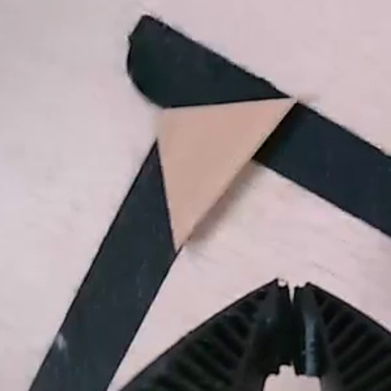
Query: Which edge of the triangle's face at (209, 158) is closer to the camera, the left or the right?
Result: right
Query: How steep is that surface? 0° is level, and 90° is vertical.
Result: 1°
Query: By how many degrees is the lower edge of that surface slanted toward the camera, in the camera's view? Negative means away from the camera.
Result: -4
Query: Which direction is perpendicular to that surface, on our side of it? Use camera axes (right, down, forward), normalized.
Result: [-0.18, 0.13, -0.97]
